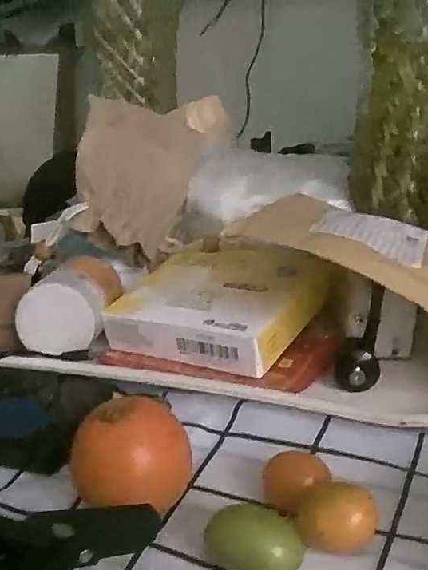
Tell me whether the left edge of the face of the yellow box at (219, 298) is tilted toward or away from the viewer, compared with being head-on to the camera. away from the viewer
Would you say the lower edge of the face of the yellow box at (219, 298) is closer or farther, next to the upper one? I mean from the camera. closer
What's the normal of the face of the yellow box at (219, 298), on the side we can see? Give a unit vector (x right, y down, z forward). (-0.15, -0.86, -0.48)
